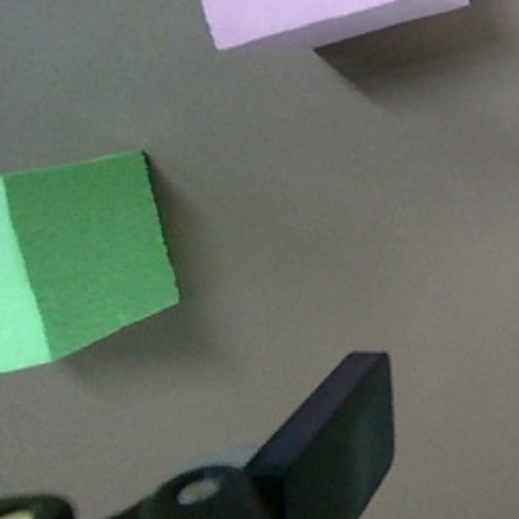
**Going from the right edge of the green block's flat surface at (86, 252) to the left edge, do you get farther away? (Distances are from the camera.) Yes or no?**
No.

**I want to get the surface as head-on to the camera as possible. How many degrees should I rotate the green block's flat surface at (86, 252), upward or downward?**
Turn it 11 degrees down.

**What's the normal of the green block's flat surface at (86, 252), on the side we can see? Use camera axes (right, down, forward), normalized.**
x=0.81, y=-0.14, z=-0.57

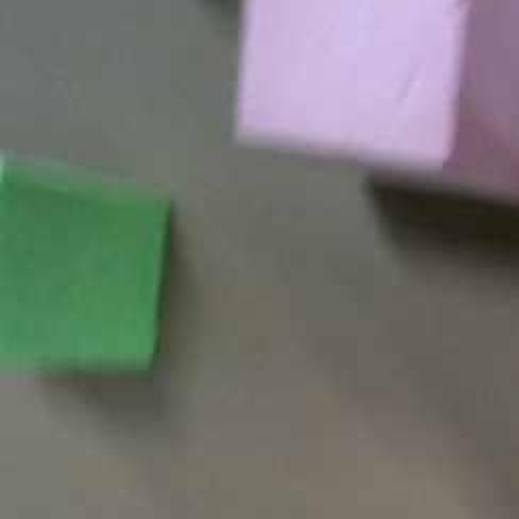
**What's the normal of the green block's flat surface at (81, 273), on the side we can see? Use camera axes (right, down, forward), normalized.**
x=0.74, y=0.16, z=-0.66

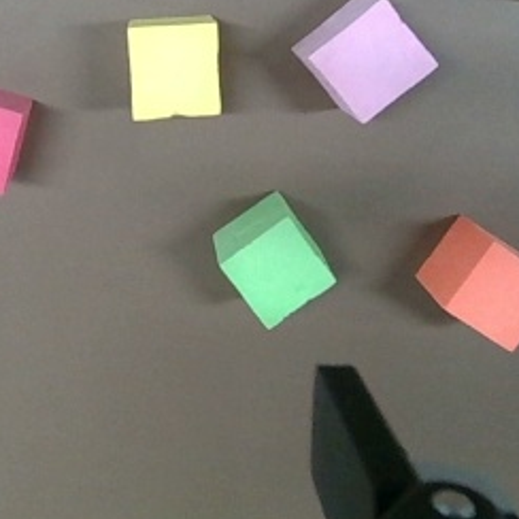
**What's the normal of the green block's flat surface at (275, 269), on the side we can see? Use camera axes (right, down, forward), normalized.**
x=0.15, y=0.35, z=-0.92

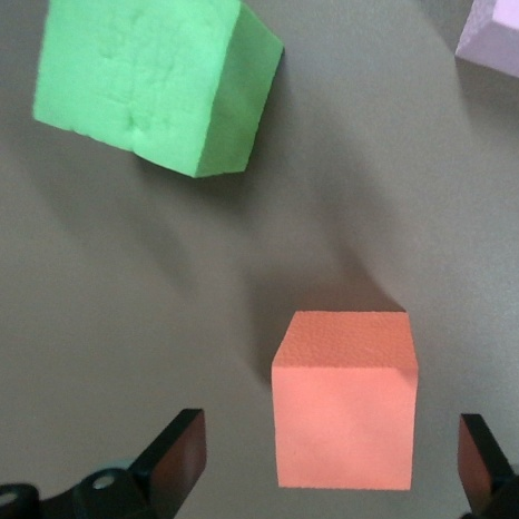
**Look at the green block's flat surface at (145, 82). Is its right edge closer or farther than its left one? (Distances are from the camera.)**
Closer.

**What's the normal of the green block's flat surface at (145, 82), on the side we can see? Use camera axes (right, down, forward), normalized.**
x=-0.23, y=0.28, z=-0.93

